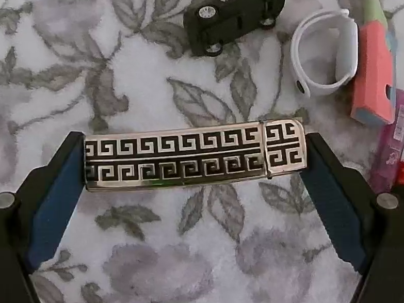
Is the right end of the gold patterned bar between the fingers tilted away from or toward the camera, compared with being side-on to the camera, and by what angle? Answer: 0 degrees
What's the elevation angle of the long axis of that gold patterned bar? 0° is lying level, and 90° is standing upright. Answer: 3 degrees
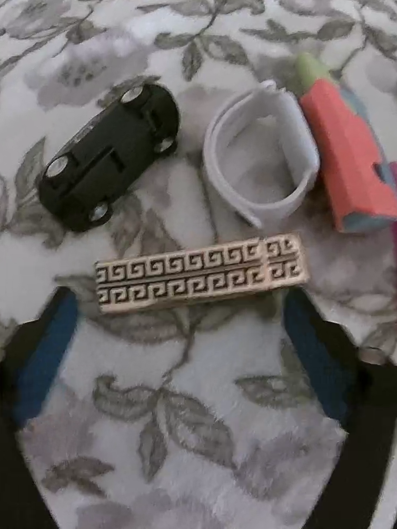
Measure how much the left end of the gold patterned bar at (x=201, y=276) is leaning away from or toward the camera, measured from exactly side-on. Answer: Away from the camera by 2 degrees
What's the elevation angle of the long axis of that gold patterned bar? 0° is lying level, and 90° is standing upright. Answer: 3 degrees
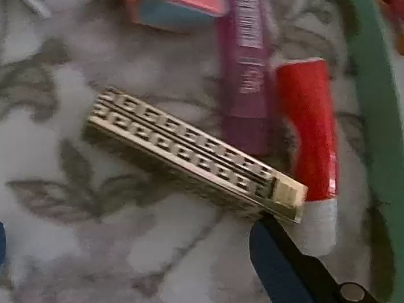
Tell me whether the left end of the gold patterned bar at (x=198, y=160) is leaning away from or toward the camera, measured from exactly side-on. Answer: Toward the camera
